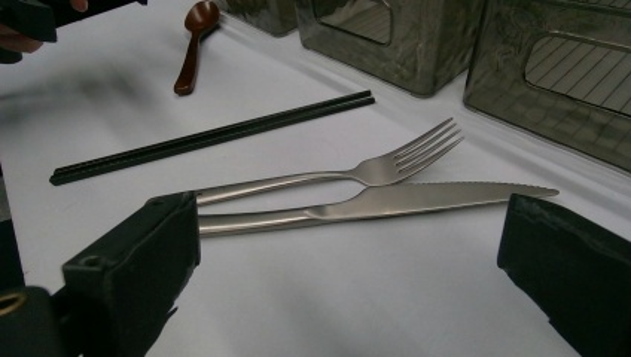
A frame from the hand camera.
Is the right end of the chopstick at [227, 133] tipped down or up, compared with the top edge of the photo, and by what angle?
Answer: 14° up
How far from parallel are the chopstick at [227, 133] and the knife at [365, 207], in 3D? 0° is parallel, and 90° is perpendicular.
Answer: 9°
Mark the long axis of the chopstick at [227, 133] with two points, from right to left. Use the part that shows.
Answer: [373, 96] and [49, 179]
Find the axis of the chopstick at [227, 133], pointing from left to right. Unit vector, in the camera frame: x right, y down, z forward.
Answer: x=0.97, y=-0.25, z=0.04
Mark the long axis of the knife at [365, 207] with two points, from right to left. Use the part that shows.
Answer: [556, 180] and [199, 230]
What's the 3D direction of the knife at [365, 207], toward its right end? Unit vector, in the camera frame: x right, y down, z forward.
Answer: x=0.99, y=-0.15, z=-0.07
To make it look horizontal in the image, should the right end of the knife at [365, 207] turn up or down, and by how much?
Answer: turn it 8° down
